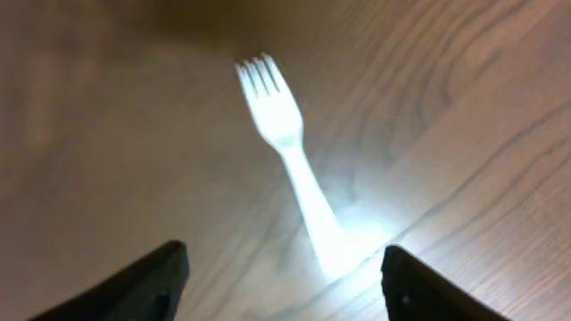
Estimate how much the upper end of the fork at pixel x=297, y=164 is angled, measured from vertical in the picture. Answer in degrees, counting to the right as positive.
-22

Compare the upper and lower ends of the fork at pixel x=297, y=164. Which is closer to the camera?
the upper end

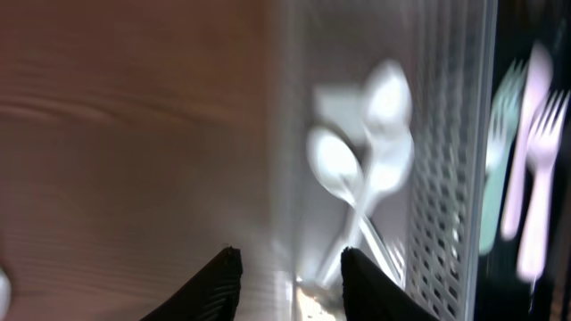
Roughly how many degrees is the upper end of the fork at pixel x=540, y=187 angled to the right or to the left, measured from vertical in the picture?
5° to the right

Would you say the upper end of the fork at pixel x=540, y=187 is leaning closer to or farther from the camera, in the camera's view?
closer to the camera

